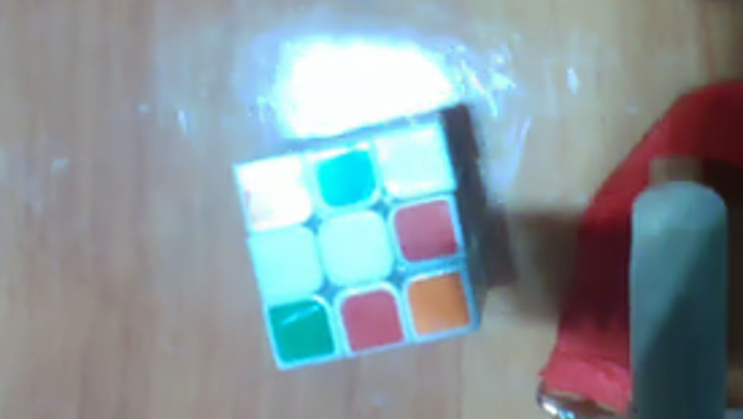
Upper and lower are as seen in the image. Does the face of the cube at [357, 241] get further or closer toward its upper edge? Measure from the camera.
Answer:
closer
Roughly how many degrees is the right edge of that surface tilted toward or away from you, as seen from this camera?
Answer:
toward me by 8°
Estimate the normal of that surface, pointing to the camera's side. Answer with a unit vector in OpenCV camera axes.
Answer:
[-0.12, 0.12, -0.98]
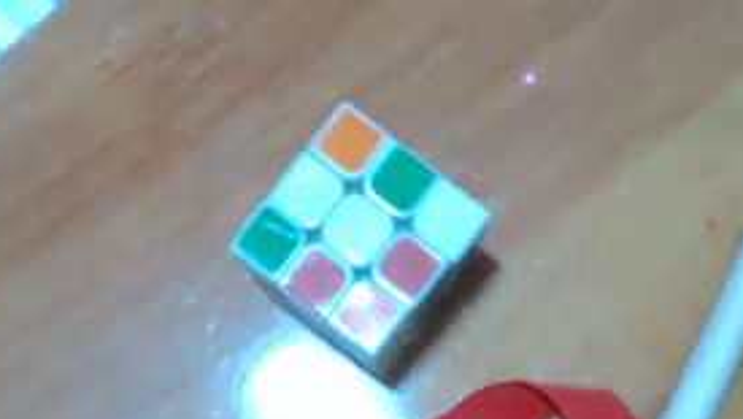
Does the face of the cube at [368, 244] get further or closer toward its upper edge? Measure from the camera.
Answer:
further
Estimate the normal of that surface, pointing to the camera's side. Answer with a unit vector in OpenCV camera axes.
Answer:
[-0.04, -0.26, -0.97]
